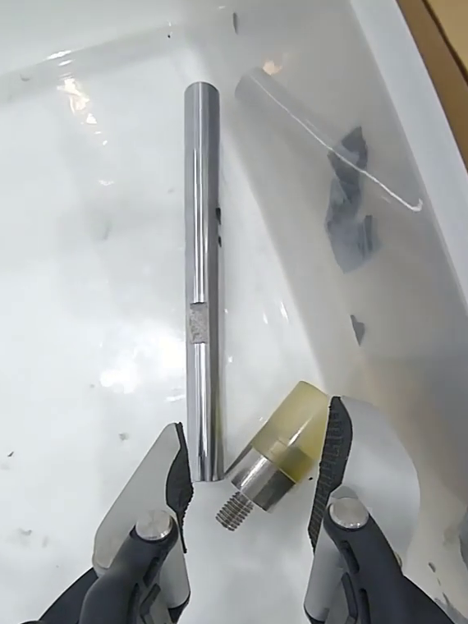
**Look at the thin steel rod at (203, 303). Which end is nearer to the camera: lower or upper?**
the lower end

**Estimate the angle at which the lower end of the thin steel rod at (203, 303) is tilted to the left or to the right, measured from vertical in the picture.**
0°

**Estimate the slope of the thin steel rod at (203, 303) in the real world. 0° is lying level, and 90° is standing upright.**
2°

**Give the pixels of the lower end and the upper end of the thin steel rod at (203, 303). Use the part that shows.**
(204, 481) and (200, 81)

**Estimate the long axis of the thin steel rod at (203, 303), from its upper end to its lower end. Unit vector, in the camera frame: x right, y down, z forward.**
(0.00, 0.96, -0.29)

